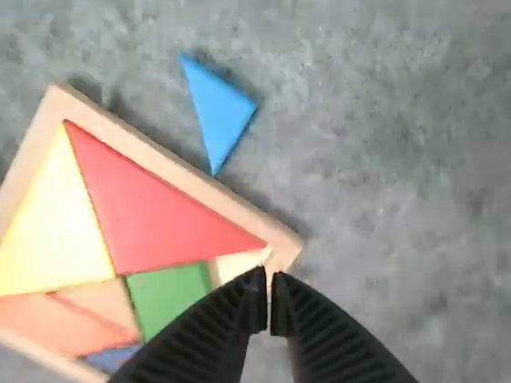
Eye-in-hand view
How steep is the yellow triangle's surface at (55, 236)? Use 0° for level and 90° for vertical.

7 degrees.

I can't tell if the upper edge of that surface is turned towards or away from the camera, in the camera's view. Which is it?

Towards the camera.

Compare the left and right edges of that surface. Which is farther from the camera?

The left edge.

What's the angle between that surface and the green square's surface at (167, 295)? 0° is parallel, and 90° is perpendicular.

5 degrees.

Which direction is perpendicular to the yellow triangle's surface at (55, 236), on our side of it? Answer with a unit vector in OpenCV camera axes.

[-0.08, 0.15, -0.99]

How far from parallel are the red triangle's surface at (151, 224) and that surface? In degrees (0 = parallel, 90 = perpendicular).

0 degrees.

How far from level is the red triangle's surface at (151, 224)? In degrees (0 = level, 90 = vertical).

6 degrees.

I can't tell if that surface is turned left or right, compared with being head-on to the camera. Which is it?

Left.

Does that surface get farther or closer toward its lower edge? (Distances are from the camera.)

Farther.

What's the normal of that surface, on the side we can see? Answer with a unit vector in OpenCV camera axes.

[-0.08, 0.15, -0.98]

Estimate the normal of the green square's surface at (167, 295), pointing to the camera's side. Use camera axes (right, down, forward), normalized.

[-0.04, 0.23, -0.97]

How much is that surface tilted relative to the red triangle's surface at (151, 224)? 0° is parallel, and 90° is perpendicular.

5 degrees.

